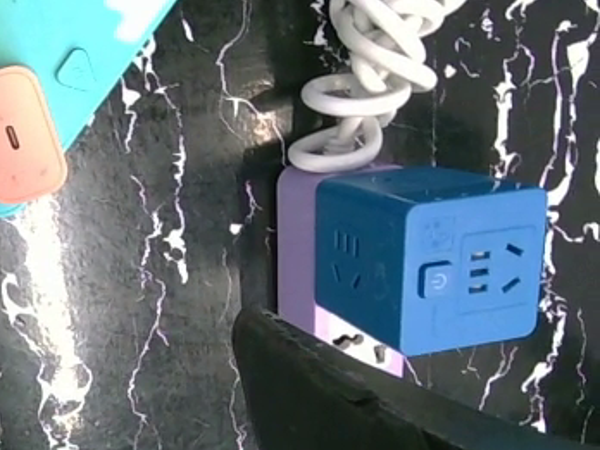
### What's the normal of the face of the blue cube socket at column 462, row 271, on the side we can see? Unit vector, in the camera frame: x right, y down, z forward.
(0.49, 0.20, -0.85)

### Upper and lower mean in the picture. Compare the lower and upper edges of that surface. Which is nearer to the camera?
upper

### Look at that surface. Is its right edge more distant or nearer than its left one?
more distant

